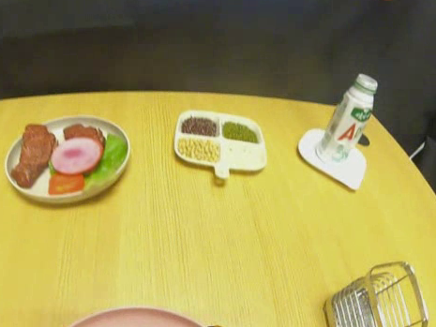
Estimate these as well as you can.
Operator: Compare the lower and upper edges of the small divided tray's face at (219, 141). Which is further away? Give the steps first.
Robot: Normal (right, down, forward): [0.23, -0.76, -0.60]
Result: Upper.
